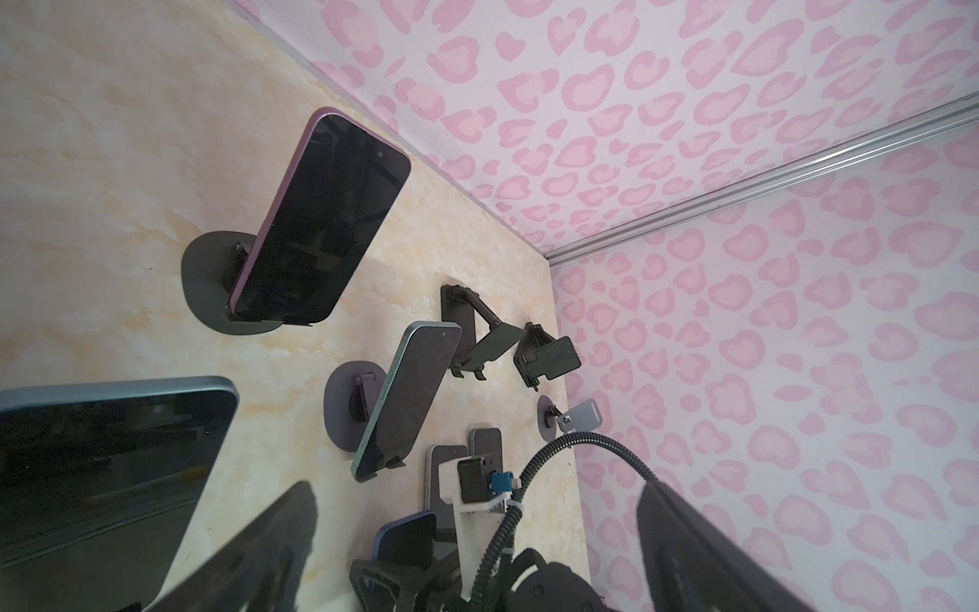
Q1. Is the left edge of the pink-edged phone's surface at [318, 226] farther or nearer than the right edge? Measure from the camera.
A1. Nearer

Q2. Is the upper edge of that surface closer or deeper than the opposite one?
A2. Closer

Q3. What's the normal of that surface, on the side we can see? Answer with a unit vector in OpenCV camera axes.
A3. (0.60, 0.66, -0.45)

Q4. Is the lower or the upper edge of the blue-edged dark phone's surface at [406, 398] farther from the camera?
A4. Lower

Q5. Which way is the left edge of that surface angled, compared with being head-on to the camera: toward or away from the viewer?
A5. Toward

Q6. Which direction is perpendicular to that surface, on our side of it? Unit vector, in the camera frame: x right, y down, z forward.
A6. (0.75, 0.45, -0.48)

